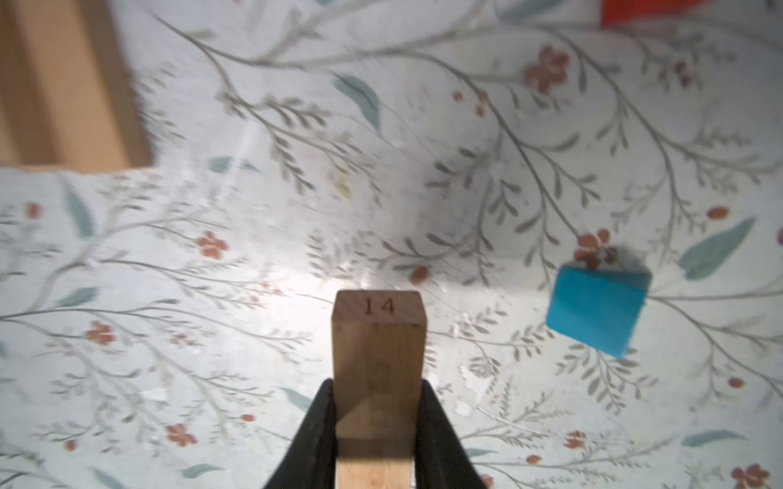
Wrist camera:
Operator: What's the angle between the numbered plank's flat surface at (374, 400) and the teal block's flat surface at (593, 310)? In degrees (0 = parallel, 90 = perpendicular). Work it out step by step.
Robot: Normal (right, down, forward): x=0.05, y=0.39, z=-0.92
Other normal: x=-0.70, y=0.14, z=-0.70
Result: 49°.
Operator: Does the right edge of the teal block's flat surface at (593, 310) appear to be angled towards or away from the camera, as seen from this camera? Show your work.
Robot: Normal (right, down, forward): x=-0.70, y=0.14, z=-0.70
Result: Towards.
